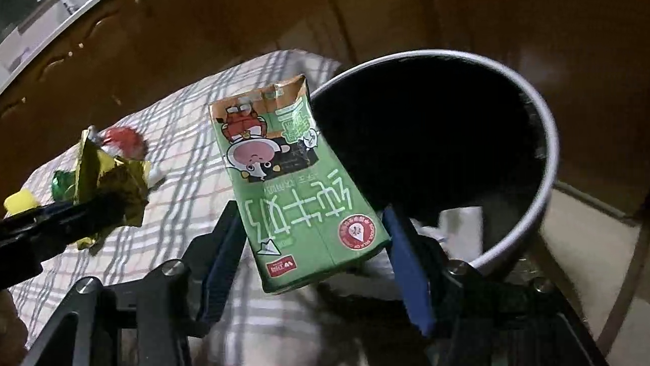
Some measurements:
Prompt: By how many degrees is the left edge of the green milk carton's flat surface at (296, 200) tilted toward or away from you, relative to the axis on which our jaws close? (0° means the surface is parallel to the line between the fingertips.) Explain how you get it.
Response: Normal (right, down, forward): [-0.02, -0.42, -0.91]
Line between the fingertips: [1.00, 0.00, 0.04]
Result: 3° away from me

